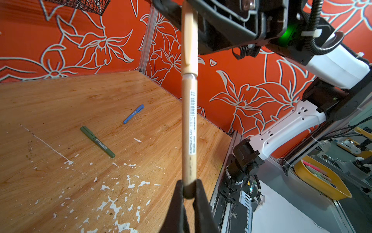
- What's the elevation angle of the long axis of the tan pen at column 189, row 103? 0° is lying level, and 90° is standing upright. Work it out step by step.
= Ends: upper column 189, row 0; lower column 189, row 198
Axis, lower to upper (right, down, forward): x=0.00, y=-1.00, z=0.00
Up: x=0.37, y=-0.76, z=-0.54
Result: 49°
